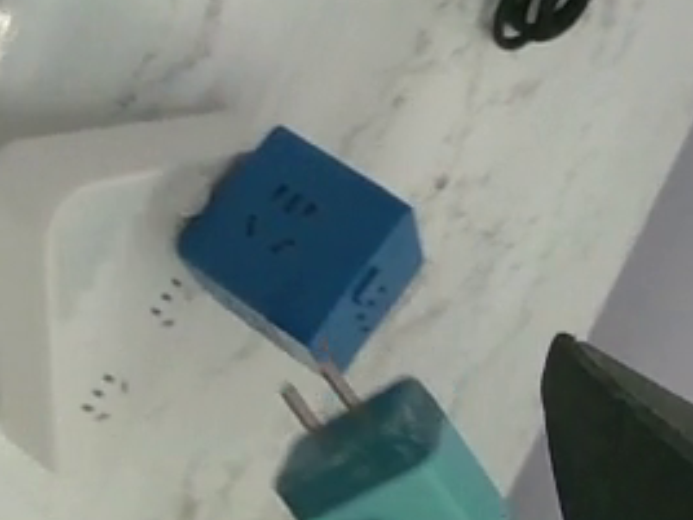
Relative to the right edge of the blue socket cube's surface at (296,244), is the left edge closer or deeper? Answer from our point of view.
deeper
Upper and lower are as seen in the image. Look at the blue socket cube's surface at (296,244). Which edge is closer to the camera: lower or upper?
the lower edge
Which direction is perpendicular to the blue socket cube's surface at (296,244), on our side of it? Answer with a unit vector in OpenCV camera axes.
x=-0.16, y=-0.33, z=-0.93
